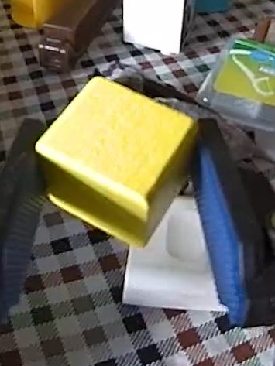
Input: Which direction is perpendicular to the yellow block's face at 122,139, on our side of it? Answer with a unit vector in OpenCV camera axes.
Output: [0.00, -0.43, -0.90]
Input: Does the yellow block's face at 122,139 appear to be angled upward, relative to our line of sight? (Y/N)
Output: Y
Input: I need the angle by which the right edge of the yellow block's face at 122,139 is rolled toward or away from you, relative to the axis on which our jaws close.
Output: toward by 3°
